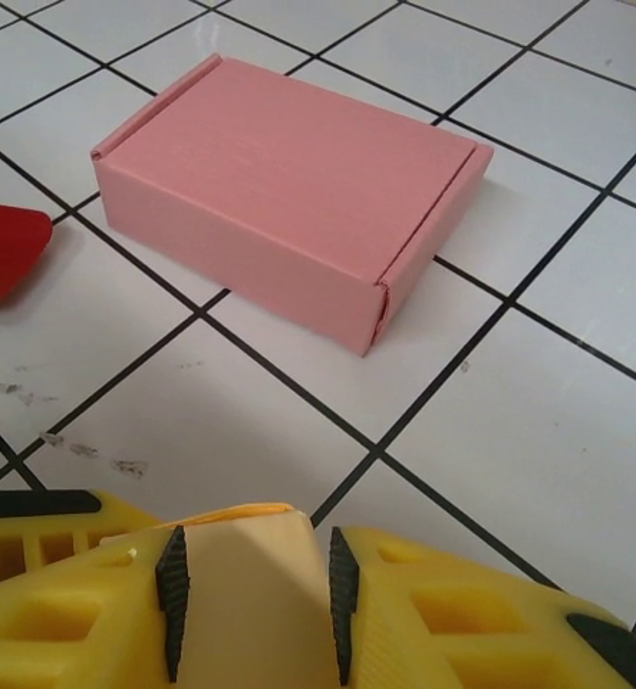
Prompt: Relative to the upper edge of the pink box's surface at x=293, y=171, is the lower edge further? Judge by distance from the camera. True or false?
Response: False

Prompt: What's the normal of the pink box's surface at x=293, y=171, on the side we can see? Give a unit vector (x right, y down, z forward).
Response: [0.06, -0.56, -0.83]

